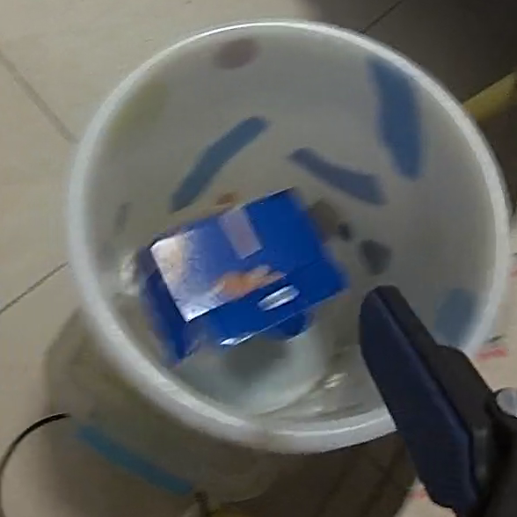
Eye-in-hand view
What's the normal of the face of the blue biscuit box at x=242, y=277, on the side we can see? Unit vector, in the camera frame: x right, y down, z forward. [0.17, -0.32, -0.93]
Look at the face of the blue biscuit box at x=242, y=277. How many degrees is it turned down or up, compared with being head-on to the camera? Up by 17°.
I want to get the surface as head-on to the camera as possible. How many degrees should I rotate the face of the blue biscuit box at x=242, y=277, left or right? Turn it left by 8°.
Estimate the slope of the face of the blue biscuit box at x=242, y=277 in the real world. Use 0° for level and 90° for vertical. 3°.
